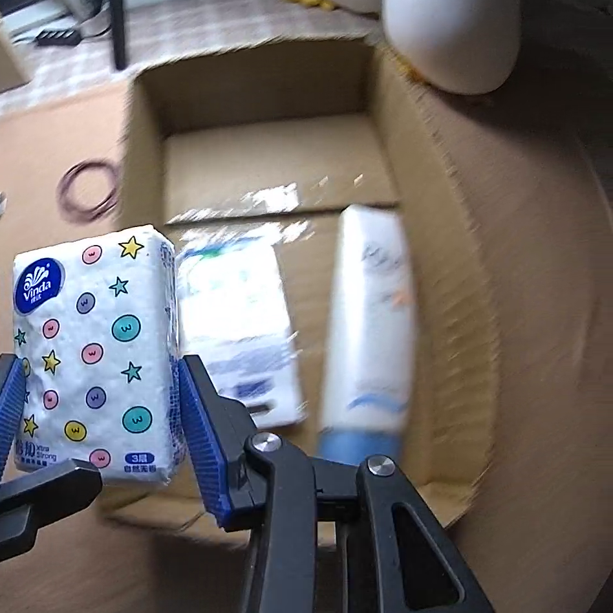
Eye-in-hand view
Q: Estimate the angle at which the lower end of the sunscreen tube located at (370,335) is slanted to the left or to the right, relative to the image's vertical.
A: 3 degrees left.
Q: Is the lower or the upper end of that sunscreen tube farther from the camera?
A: Upper.
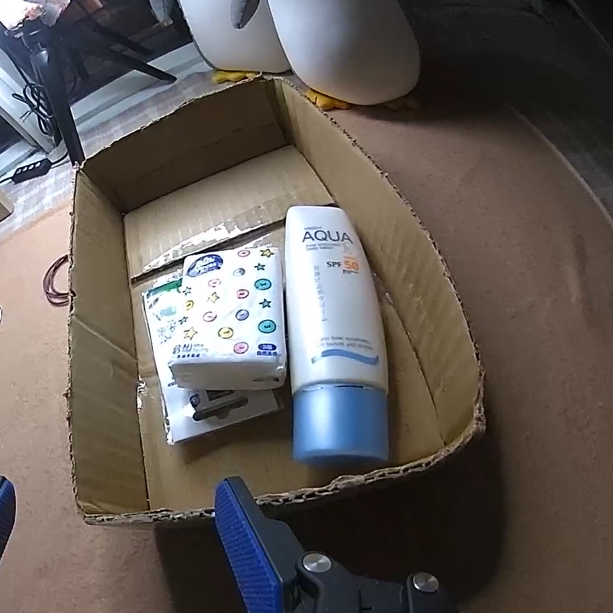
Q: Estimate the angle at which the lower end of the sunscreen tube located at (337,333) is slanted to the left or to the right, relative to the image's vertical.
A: 5 degrees right.
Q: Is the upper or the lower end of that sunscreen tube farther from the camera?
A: Upper.
